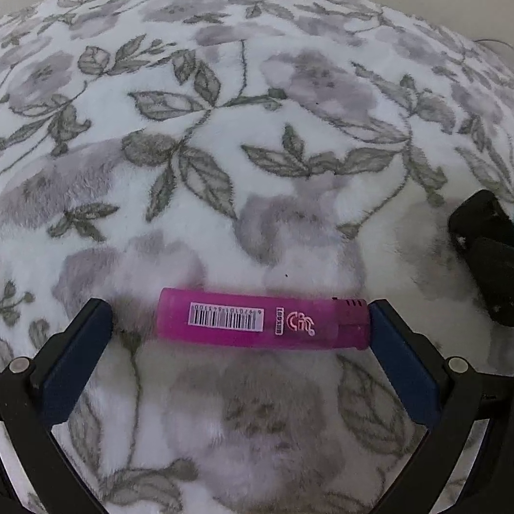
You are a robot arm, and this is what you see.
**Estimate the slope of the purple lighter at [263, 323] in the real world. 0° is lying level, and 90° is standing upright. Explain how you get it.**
Ends: right [369, 321]; left [156, 314]
Axis, left to right (right, down, forward): x=1.00, y=0.05, z=0.07
Up: x=0.08, y=-0.31, z=-0.95
Result: 0°.

